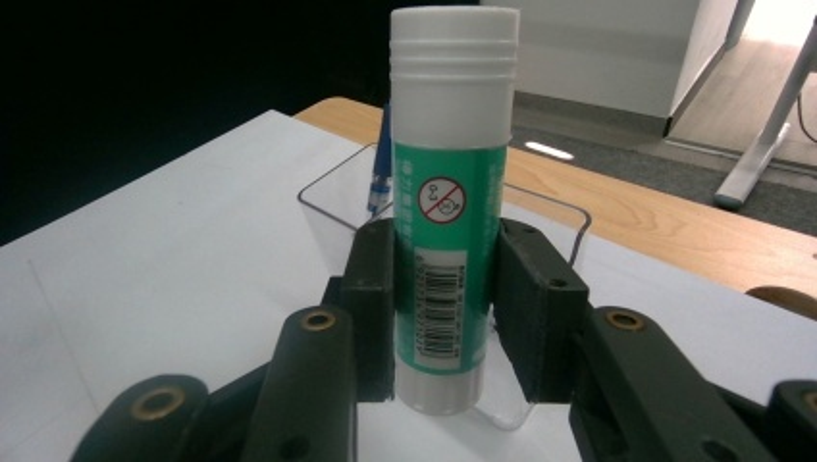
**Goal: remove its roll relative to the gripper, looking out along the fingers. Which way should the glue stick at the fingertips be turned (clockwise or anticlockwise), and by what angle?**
0°

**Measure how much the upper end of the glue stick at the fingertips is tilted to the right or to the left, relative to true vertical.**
9° right

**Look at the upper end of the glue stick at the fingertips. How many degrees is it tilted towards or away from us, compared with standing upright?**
20° away

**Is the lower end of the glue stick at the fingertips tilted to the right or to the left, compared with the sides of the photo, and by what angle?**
2° left

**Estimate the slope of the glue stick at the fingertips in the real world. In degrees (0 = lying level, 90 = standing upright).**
68°

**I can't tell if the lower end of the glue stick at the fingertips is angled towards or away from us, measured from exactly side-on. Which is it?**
away

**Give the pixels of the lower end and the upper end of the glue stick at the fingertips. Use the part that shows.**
(435, 413) and (451, 6)

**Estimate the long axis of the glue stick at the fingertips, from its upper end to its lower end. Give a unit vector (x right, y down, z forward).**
x=-0.01, y=0.93, z=0.37

